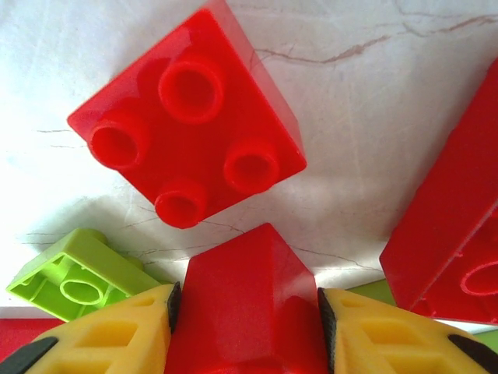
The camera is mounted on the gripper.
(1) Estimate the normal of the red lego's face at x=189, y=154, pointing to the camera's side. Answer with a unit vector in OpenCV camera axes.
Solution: x=-0.06, y=0.56, z=-0.83
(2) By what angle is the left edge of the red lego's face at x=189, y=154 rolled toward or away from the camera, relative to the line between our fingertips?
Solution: away by 4°
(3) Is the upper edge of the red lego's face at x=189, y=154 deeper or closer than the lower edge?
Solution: closer
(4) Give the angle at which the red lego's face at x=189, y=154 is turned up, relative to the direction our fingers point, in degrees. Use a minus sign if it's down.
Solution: -8
